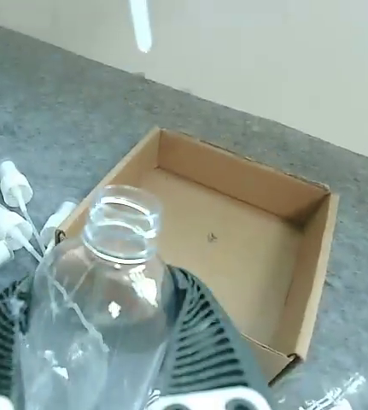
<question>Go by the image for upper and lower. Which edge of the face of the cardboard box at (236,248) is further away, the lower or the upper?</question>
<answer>upper</answer>
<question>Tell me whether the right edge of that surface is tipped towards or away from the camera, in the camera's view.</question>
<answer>away</answer>
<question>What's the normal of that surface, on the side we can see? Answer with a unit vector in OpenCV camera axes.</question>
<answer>(0.21, -0.71, -0.67)</answer>
